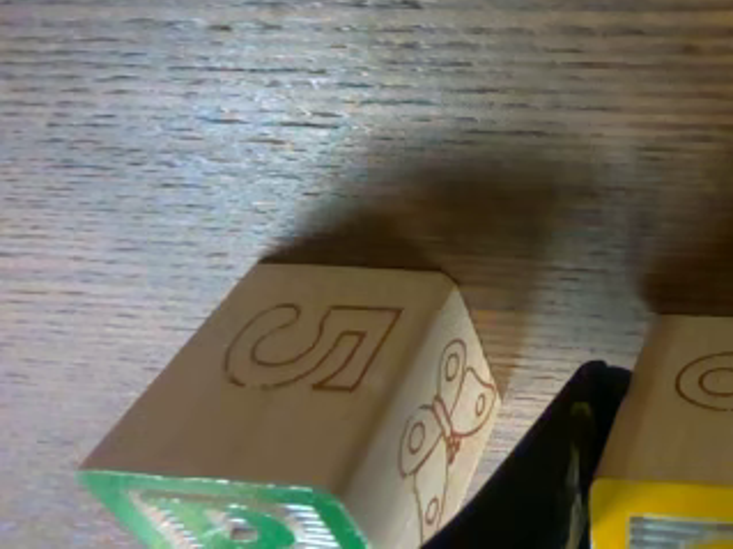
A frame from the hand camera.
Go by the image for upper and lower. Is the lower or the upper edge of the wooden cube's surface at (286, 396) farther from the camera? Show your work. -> Normal (right, down, forward): [-0.30, -0.68, -0.67]
Result: upper
